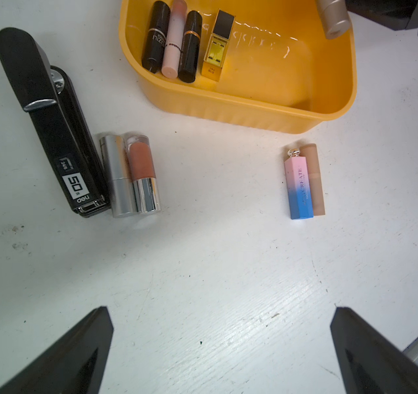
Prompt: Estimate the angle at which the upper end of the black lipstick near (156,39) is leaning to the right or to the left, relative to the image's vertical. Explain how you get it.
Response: Ends: upper (163,2); lower (149,72)
Result: right by 11°

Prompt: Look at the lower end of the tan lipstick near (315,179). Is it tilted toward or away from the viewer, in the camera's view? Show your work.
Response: Ends: lower (320,215); upper (309,143)
Axis, upper to lower (right, down, forward): x=0.10, y=0.99, z=-0.13
Result: toward

